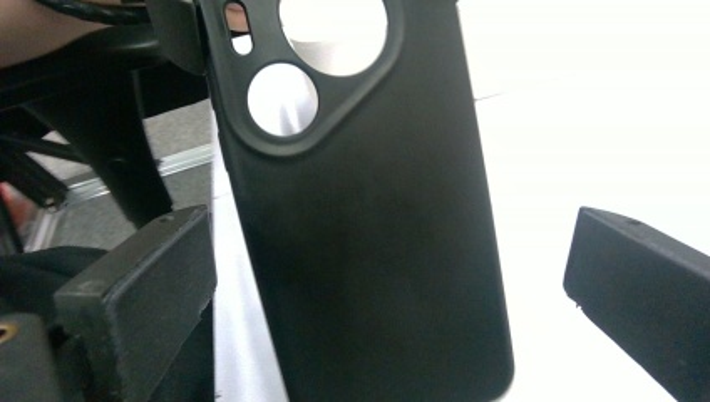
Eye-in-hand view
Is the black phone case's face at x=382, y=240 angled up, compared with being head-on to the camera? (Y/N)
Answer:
N
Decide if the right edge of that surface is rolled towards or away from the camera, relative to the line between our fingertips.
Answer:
away
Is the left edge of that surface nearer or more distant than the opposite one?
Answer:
nearer
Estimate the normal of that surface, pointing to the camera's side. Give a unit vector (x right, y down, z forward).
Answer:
(0.24, 0.16, -0.96)
